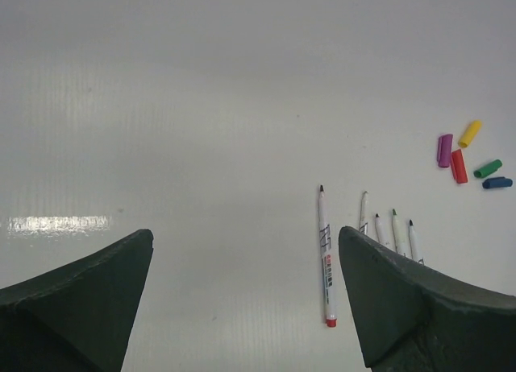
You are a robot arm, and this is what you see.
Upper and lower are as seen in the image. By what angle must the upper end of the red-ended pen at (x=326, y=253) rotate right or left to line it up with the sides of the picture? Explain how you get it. Ends: upper (x=320, y=185); lower (x=332, y=327)
Result: turn it right by 5°
